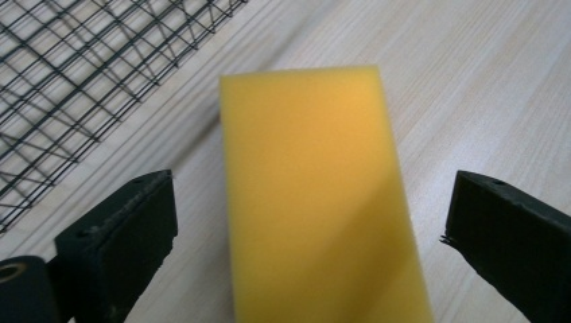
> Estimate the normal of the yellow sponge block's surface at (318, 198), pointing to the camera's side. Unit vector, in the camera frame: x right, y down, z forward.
[0.04, -0.23, -0.97]
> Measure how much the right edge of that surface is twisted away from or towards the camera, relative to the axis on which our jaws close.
2° away
